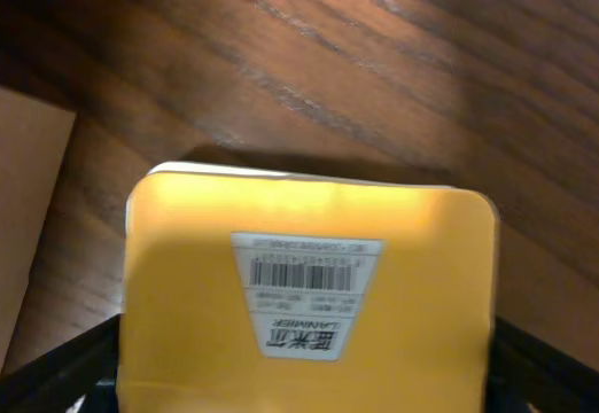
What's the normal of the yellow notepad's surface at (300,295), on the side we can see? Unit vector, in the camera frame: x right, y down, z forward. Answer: (0.02, 0.03, -1.00)
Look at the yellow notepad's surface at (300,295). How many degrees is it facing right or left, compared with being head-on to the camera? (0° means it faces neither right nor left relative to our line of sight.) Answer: right by 1°
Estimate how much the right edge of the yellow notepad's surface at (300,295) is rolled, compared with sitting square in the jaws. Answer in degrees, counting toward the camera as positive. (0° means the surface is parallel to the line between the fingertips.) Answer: -1
